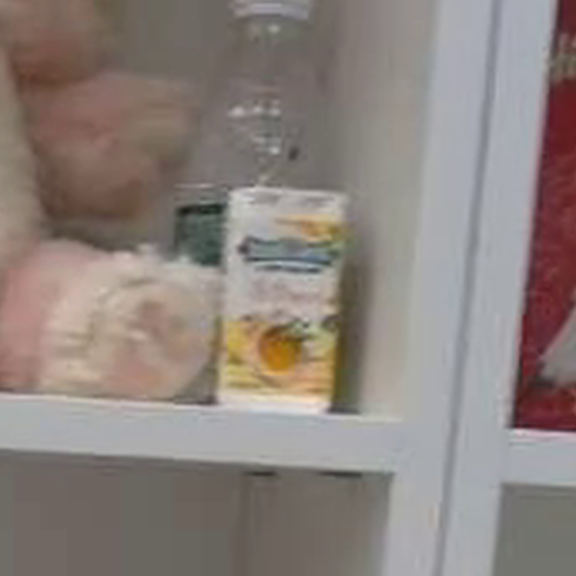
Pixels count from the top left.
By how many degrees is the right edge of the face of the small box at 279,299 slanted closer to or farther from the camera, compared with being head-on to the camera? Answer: Farther by 7°
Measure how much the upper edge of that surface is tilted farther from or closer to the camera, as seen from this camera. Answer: Farther by 6°
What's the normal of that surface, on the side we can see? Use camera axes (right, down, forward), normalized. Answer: (0.12, -0.12, -0.99)
